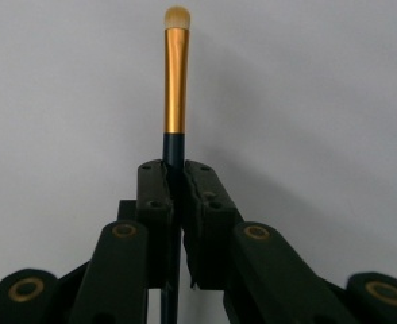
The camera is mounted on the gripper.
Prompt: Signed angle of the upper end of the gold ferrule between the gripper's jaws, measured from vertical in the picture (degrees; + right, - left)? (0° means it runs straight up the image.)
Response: 1

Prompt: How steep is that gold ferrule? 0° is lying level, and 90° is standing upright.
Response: 16 degrees.

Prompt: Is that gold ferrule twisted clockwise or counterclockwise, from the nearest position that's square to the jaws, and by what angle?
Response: 0 degrees.

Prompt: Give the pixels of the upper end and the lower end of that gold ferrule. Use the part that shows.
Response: 176,28 and 174,133

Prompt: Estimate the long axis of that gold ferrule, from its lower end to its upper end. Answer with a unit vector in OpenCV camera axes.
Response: [0.03, -0.98, -0.17]

